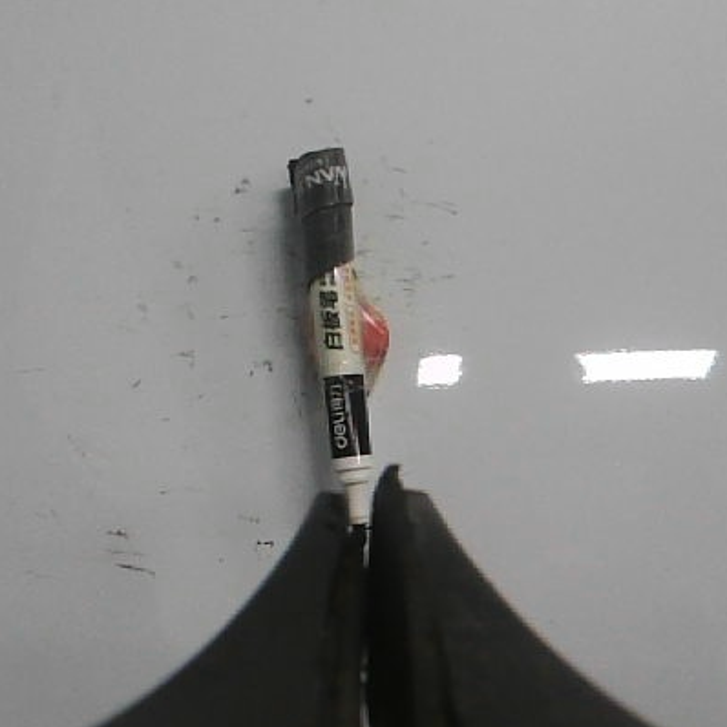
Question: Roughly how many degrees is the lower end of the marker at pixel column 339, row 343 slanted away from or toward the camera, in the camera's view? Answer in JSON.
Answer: {"direction": "toward", "degrees": 5}

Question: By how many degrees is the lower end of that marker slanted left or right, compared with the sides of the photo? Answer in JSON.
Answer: {"direction": "right", "degrees": 6}

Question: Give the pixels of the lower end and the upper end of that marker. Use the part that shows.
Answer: column 359, row 536 and column 320, row 149

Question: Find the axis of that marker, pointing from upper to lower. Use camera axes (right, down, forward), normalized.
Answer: x=0.10, y=0.99, z=-0.05

